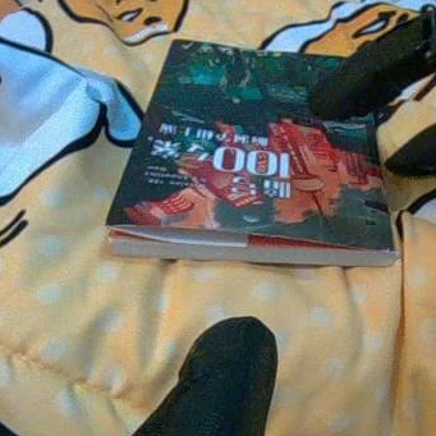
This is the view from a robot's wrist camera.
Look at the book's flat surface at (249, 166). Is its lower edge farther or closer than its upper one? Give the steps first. Normal (right, down, forward): x=0.01, y=-0.75, z=-0.66
Result: Closer
